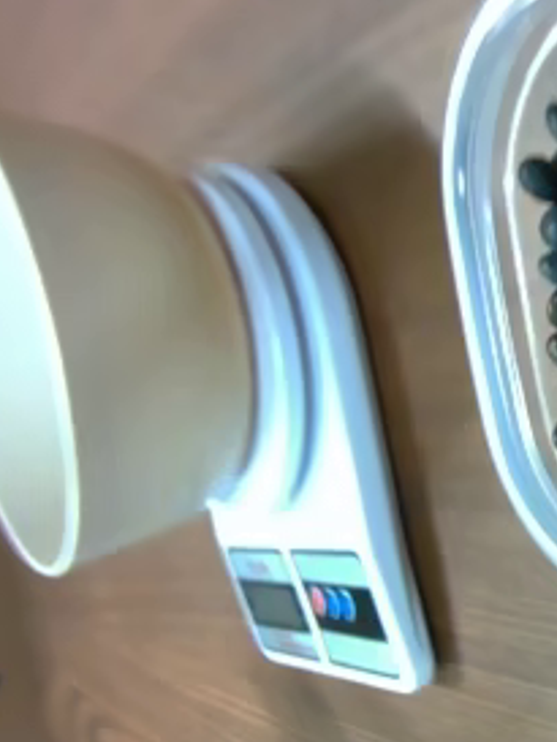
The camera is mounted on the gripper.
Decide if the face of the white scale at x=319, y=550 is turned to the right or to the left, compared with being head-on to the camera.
To the left
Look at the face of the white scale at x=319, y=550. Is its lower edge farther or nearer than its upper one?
Farther
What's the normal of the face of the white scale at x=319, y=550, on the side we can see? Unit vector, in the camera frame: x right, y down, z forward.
[-0.90, 0.20, -0.39]
